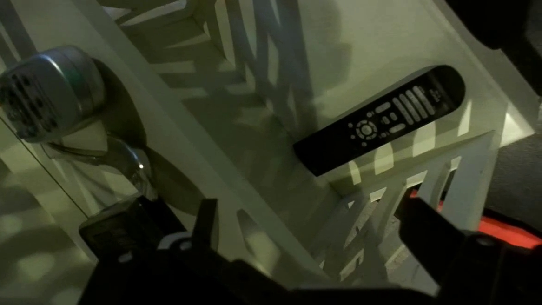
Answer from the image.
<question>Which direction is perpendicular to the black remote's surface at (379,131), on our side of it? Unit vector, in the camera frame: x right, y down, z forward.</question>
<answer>[-0.60, 0.45, -0.66]</answer>
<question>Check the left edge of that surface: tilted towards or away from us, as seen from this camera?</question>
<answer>away from us</answer>
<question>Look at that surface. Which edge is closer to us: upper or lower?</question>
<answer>the upper edge</answer>
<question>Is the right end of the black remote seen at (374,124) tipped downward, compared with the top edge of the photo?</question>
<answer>no</answer>
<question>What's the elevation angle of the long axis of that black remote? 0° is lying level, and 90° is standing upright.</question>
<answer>2 degrees</answer>
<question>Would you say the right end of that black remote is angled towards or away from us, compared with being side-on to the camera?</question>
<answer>towards us</answer>
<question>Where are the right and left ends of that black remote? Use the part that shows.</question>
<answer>(461,78) and (301,163)</answer>
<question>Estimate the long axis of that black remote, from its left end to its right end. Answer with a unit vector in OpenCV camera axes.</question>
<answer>[0.55, -0.36, -0.75]</answer>
